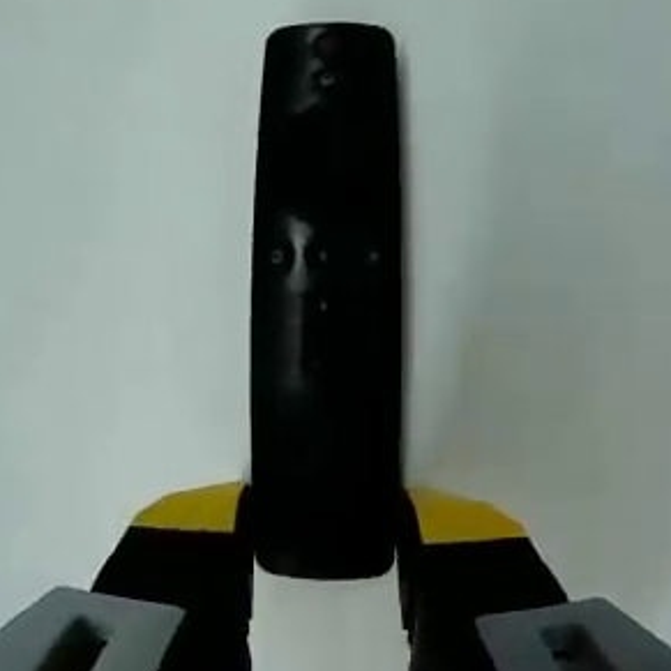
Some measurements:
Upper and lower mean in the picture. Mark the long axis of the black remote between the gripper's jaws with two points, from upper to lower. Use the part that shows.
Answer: [330, 23] and [332, 580]
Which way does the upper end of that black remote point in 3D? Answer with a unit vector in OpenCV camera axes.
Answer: x=0.00, y=-1.00, z=-0.04
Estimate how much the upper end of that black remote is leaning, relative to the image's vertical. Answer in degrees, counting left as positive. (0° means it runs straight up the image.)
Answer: 0
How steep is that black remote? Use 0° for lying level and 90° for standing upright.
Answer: 0°
